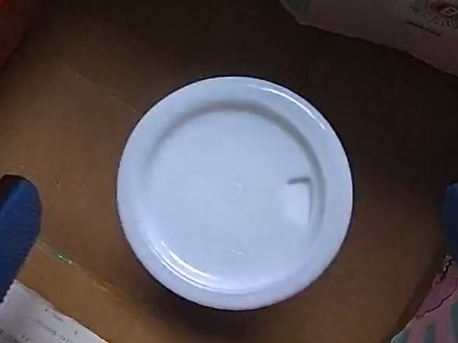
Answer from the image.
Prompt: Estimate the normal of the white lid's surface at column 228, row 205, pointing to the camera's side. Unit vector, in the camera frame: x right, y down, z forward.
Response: (-0.15, 0.06, -0.99)

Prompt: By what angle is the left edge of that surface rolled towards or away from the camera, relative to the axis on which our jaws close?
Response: away by 8°

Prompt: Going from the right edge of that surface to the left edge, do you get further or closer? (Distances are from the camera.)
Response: further

